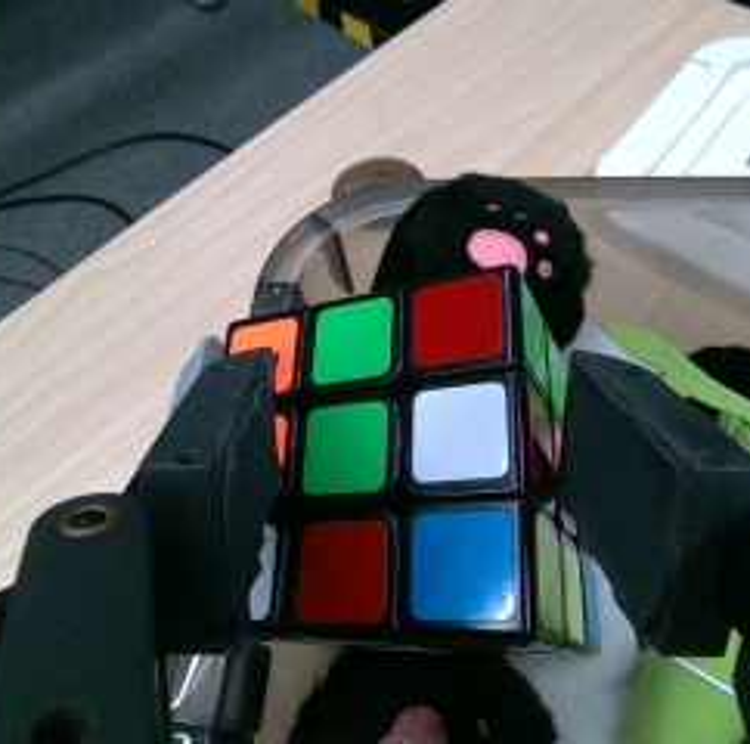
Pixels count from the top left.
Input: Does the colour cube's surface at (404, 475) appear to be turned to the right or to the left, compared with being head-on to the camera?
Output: Left.
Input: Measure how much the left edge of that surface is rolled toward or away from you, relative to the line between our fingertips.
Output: 24° away.
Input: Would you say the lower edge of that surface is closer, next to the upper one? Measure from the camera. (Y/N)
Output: Y
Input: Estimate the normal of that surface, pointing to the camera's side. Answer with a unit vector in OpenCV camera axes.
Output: (-0.40, -0.42, -0.81)
